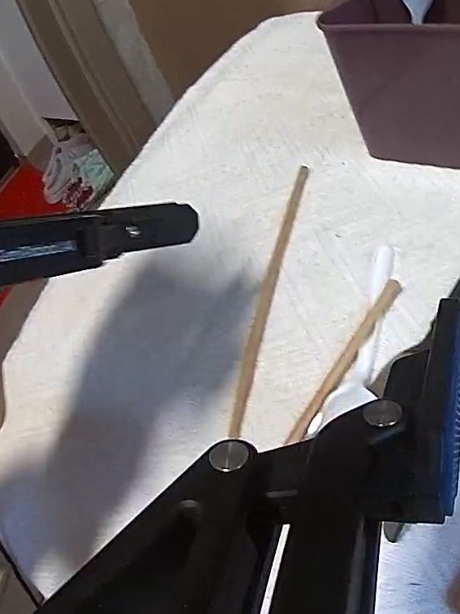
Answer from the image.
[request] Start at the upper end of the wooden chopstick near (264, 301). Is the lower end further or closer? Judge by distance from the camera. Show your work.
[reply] Ends: lower (233, 437); upper (305, 166)
Axis, upper to lower (right, down, forward): [-0.29, 0.86, -0.43]
Result: closer
